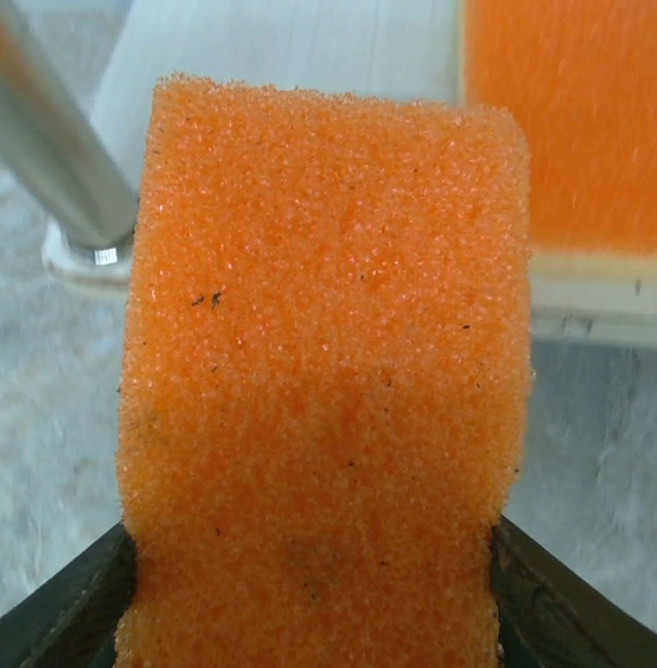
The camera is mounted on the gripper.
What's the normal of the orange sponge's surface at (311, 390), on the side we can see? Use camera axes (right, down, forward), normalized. [0.08, -0.18, -0.98]
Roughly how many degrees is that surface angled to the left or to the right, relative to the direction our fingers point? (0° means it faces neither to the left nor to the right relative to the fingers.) 4 degrees to the right
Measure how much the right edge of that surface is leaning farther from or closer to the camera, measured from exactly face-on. 3 degrees farther from the camera
